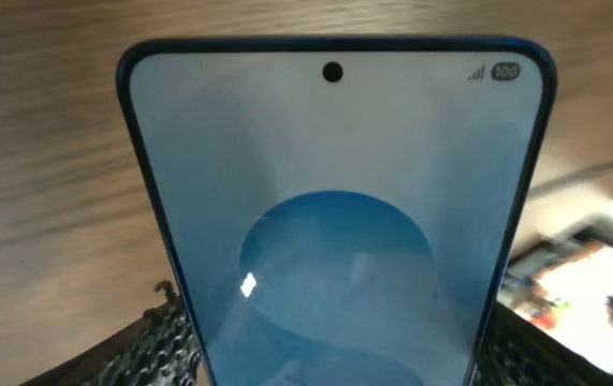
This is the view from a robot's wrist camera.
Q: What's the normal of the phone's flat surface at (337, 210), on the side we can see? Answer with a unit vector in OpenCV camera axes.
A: [-0.11, 0.45, -0.89]
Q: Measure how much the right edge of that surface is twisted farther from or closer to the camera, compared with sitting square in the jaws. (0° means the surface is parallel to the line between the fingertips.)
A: closer to the camera by 1 degree
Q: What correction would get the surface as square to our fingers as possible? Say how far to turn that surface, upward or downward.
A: turn it upward by 1 degree
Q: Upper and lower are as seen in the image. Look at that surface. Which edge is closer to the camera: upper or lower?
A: the upper edge
